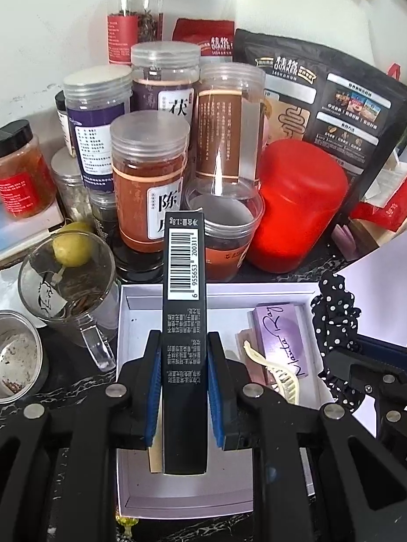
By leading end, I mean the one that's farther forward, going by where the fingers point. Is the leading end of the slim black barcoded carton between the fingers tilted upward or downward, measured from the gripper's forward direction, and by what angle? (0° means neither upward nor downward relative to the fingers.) up by 62°
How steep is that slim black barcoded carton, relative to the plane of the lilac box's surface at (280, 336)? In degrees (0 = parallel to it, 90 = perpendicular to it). 19°
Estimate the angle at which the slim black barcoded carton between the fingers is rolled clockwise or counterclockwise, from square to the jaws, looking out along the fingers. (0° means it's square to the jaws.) 0°
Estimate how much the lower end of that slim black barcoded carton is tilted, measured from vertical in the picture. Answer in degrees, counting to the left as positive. 0
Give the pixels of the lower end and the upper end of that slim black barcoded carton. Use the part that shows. (183, 474) and (183, 211)
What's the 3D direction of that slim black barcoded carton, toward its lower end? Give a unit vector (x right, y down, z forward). (0.02, 0.98, -0.21)
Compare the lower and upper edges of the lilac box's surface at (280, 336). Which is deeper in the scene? upper
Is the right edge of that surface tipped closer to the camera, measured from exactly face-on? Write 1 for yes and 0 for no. 0
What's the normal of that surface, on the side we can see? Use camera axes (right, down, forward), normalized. (0.13, -0.52, -0.84)
